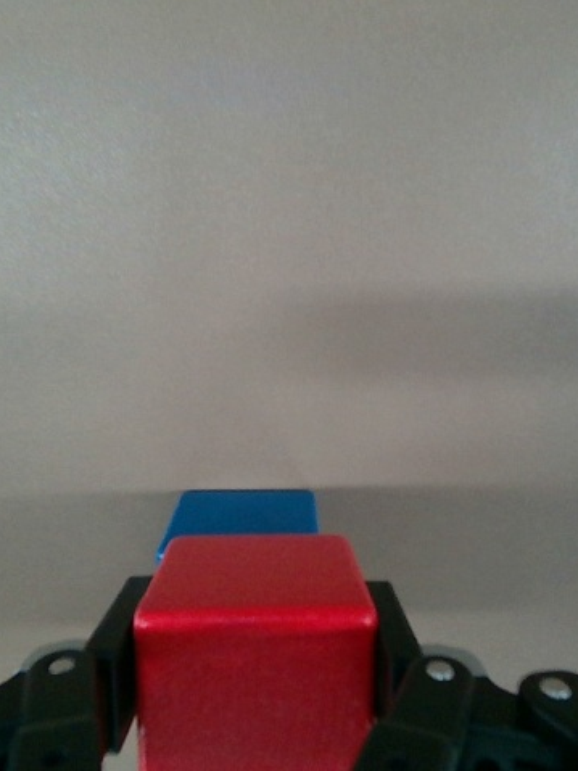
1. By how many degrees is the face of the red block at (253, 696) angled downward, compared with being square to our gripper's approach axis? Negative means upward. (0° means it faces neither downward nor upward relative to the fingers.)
2
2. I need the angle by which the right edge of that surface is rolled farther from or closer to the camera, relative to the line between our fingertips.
2° farther from the camera
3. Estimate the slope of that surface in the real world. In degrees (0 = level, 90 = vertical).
4°
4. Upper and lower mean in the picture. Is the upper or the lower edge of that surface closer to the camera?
The upper edge
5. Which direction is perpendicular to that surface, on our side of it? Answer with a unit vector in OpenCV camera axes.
[0.02, 0.15, -0.99]
